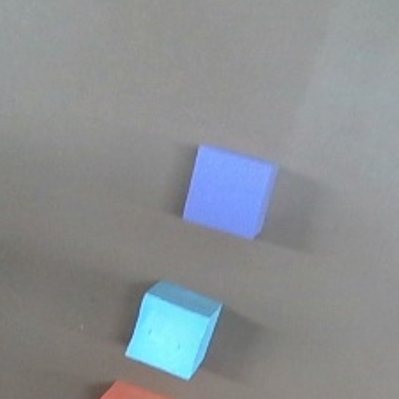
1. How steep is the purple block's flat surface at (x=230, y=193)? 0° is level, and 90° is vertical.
2°
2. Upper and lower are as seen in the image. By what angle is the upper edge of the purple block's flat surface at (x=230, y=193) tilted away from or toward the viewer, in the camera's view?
toward by 3°
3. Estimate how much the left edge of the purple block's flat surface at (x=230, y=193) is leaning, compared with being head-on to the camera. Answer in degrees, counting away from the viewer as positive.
8
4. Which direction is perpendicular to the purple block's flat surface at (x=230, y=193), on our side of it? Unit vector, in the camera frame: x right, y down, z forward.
x=-0.19, y=0.06, z=-0.98
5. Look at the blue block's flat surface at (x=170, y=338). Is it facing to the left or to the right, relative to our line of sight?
left
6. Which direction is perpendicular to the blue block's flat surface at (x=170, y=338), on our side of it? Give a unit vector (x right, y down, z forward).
x=-0.23, y=0.06, z=-0.97
